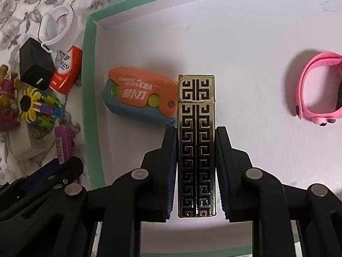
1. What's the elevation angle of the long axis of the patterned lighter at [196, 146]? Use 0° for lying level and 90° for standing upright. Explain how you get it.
Ends: upper [194, 74]; lower [198, 217]
Axis, lower to upper (right, down, forward): (-0.01, -1.00, 0.01)
Up: (-0.28, -0.06, -0.96)
Result: 3 deg.
